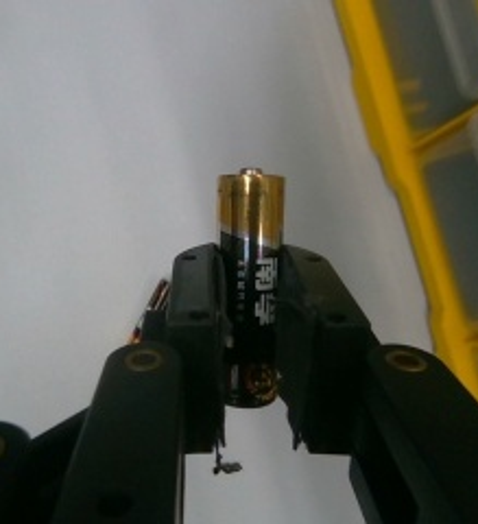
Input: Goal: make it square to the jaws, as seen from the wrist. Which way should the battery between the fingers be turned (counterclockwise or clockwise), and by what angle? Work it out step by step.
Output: Ends: upper x=252, y=169; lower x=252, y=407
Axis, lower to upper (right, down, forward): x=0.00, y=-1.00, z=-0.02
Fingers: x=-0.08, y=-0.31, z=0.95
Result: turn it 1 degree CW
